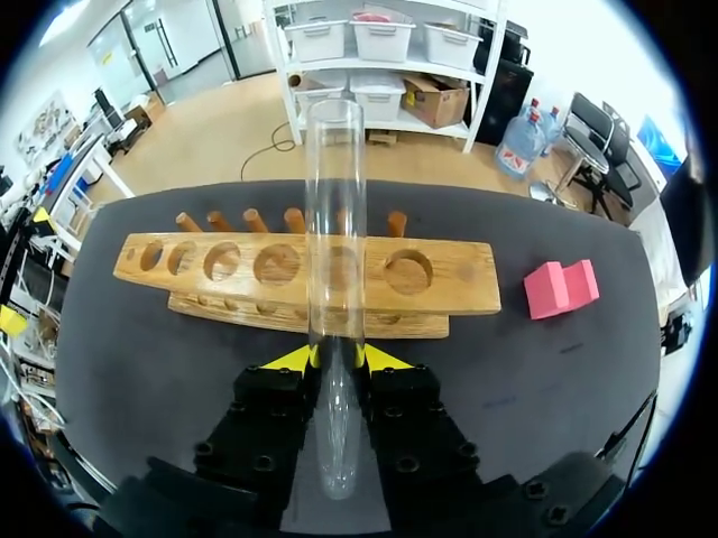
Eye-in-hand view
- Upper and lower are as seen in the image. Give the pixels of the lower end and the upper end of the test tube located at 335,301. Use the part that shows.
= 339,499 and 335,100
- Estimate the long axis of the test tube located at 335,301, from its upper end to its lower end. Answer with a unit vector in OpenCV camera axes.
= (0.01, 1.00, -0.01)
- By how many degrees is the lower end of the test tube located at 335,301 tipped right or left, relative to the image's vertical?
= 1° right
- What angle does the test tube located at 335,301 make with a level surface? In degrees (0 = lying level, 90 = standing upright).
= 23°
